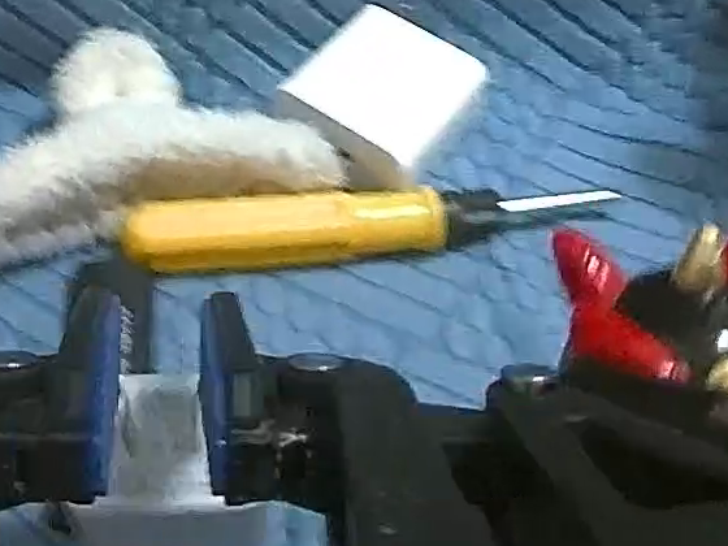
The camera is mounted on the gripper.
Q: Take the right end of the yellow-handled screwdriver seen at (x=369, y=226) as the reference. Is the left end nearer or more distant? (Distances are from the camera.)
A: nearer
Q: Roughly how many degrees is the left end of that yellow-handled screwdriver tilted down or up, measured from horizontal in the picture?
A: down by 5 degrees
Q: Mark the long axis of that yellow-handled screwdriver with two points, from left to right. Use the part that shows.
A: (x=117, y=246) and (x=618, y=200)
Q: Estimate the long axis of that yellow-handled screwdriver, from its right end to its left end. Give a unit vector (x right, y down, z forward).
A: (-0.94, 0.09, -0.32)
